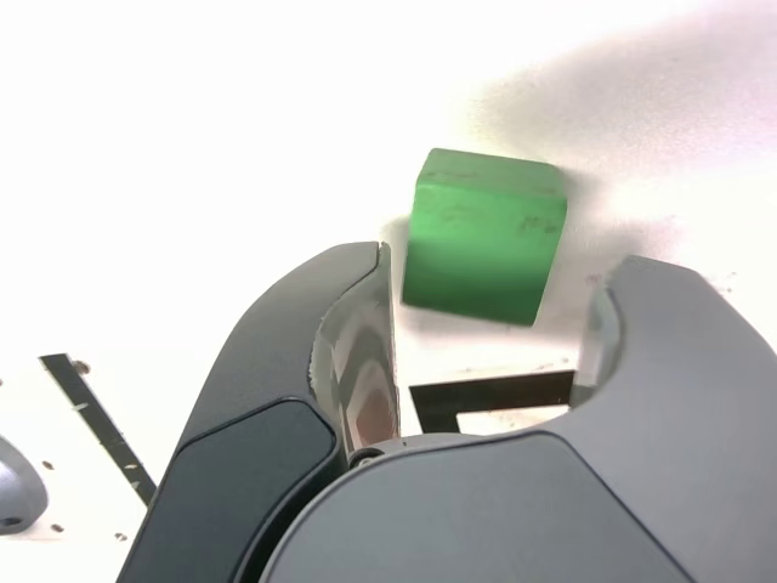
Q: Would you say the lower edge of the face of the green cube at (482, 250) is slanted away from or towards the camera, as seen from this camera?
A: Away
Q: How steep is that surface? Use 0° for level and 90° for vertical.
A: 4°
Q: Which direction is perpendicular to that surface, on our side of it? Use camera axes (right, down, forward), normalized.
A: x=-0.22, y=0.42, z=-0.88
